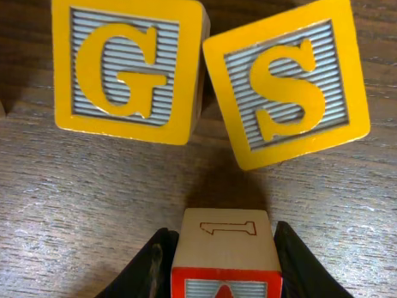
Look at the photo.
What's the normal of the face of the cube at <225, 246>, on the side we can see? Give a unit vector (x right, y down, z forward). (0.00, -0.94, -0.35)
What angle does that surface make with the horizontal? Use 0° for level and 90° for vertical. 88 degrees.
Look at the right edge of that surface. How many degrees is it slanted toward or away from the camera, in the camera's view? 3 degrees away from the camera.
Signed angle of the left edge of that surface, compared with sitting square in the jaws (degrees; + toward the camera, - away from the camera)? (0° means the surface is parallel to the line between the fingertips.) 0
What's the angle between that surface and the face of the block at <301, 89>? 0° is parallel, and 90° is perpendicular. 88 degrees.
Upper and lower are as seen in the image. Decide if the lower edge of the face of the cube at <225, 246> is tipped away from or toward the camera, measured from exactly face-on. Toward the camera.
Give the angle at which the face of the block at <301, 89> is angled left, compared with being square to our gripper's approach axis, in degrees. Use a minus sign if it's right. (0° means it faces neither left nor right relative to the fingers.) 3
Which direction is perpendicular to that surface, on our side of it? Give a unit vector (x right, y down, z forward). (-0.11, 0.32, -0.94)
